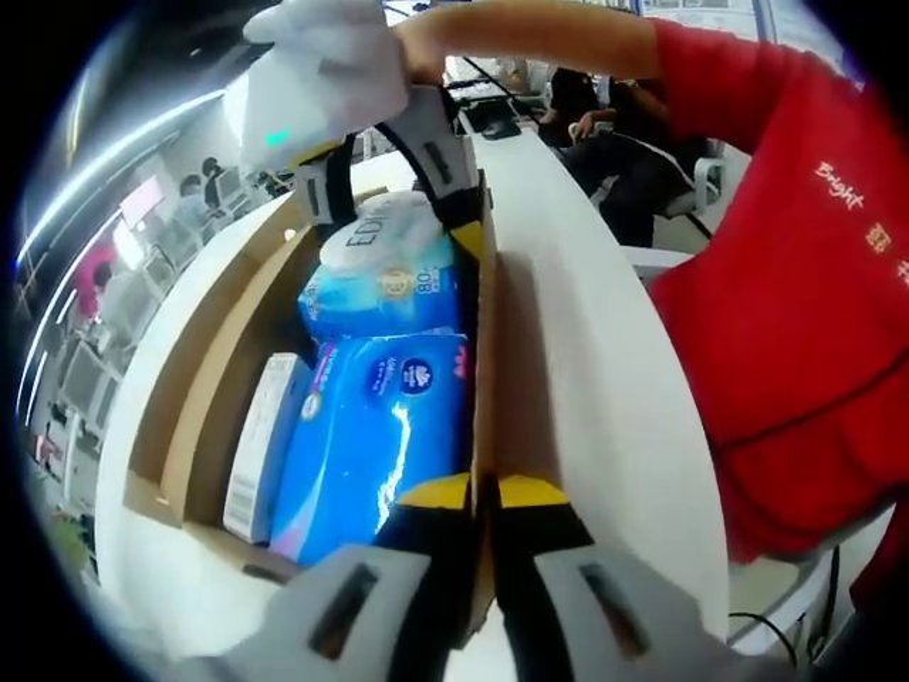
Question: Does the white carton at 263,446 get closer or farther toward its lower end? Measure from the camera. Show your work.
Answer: Ends: lower 244,540; upper 295,354
Axis, upper to lower (right, down, forward): x=-0.09, y=0.80, z=-0.60
Result: Closer

